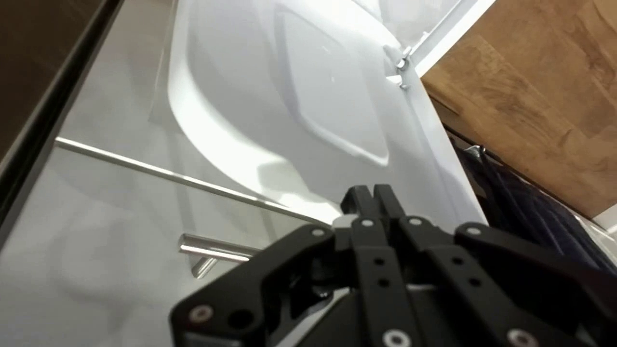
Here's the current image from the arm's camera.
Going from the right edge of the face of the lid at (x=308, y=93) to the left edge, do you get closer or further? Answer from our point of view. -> closer
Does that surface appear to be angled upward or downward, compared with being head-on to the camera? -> up
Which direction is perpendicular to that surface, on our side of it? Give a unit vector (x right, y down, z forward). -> [0.59, -0.53, -0.61]
